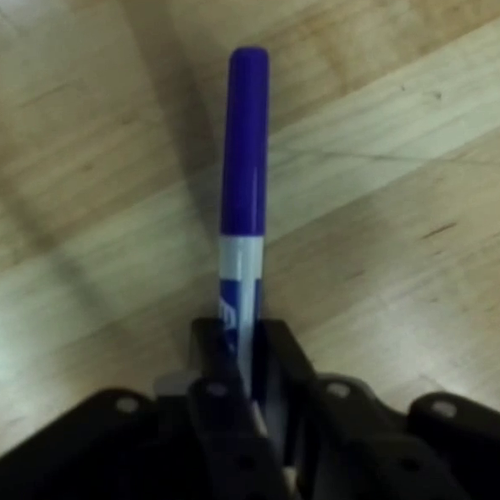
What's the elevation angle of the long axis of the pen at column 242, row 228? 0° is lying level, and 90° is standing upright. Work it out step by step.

Ends: lower column 235, row 397; upper column 250, row 47
Axis, upper to lower (right, down, forward): [-0.04, 1.00, 0.03]
Up: [0.18, 0.03, -0.98]
Result: 0 deg.

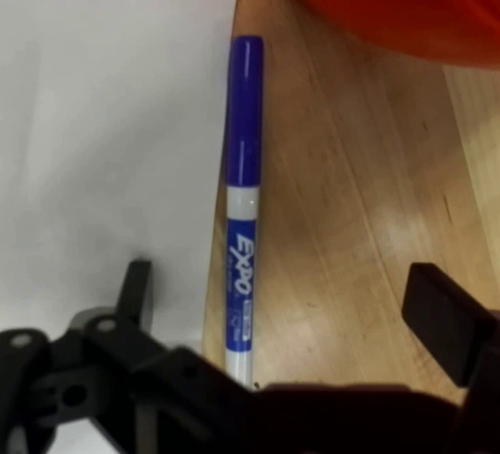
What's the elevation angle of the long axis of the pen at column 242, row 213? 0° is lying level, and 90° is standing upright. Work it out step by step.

Ends: lower column 238, row 385; upper column 246, row 36
Axis, upper to lower (right, down, forward): [-0.03, 0.98, 0.22]
Up: [0.40, 0.22, -0.89]
Result: 0 deg.

